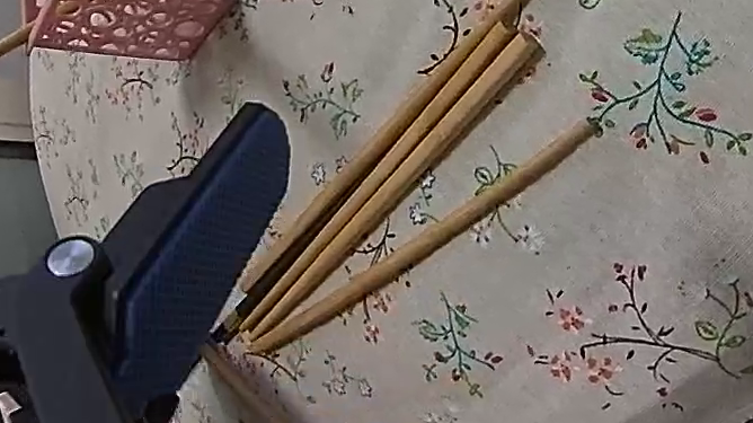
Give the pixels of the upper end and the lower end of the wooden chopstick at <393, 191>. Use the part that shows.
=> <532, 38> and <254, 338>
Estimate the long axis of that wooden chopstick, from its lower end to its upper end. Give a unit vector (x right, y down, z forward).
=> x=0.53, y=-0.58, z=-0.62
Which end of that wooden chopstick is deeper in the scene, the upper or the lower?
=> lower
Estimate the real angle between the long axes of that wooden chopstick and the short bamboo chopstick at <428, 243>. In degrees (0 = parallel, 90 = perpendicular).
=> 9 degrees
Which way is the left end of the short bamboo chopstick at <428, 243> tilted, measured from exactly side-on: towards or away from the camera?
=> away
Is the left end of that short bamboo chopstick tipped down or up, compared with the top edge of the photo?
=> down
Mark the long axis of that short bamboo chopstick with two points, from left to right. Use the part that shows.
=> <258, 350> and <594, 124>
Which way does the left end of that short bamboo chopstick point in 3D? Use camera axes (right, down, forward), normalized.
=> x=-0.57, y=0.45, z=0.69
